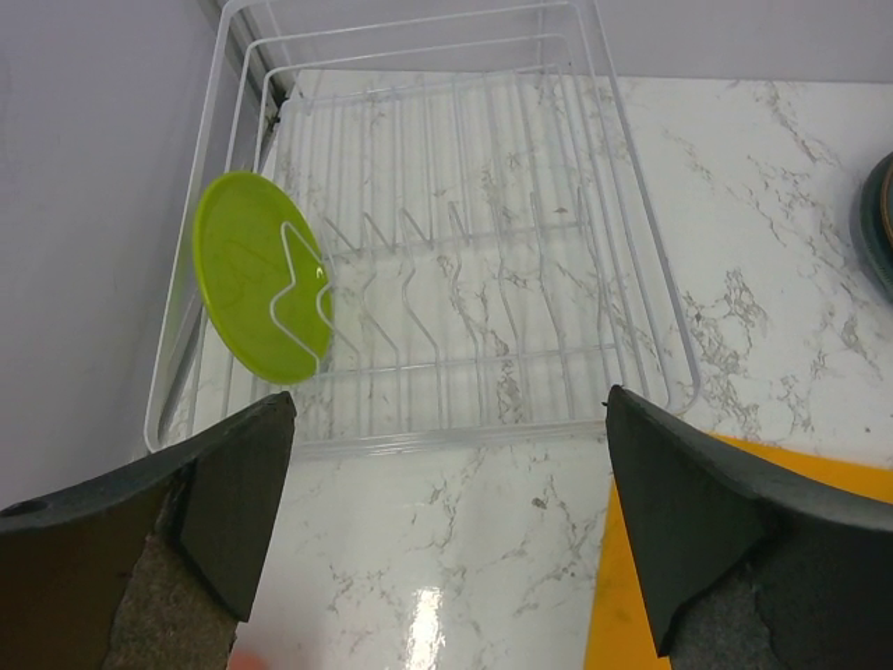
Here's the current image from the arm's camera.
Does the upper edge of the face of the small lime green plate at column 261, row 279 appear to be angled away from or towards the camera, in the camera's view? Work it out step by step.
Normal (right, down, forward): [0.92, -0.20, -0.34]
Result: Away.
